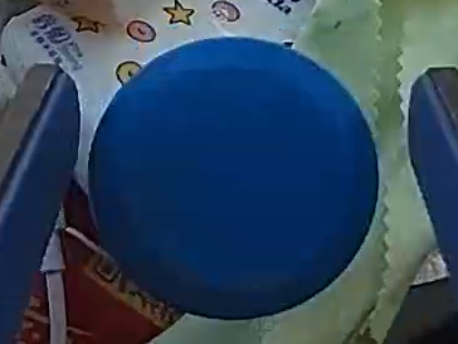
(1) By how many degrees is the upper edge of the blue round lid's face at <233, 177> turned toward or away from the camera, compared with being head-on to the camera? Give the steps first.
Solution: Normal (right, down, forward): [0.00, 0.10, -1.00]
Result: Toward by 6 degrees
